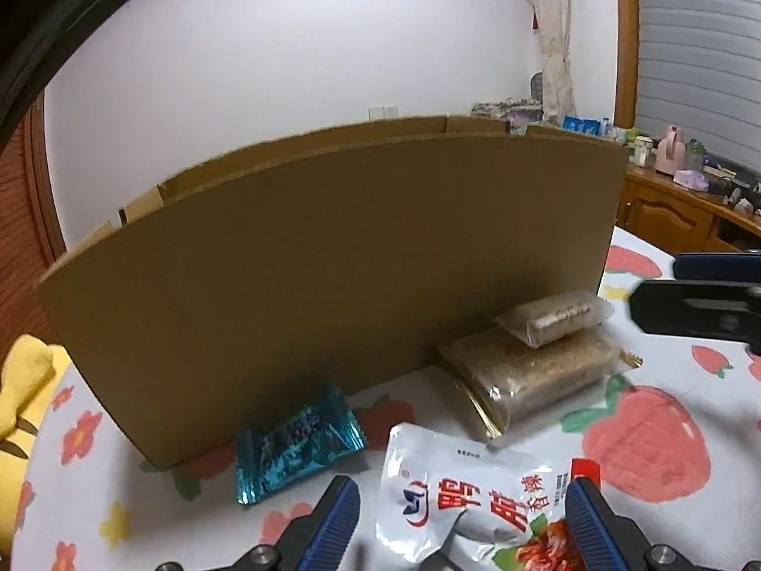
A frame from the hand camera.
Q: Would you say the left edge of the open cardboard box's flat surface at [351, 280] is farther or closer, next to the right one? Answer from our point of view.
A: closer
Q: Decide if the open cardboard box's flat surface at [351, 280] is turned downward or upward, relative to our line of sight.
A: downward
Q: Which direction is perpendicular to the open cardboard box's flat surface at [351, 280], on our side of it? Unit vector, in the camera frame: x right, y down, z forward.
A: [0.33, 0.46, -0.83]
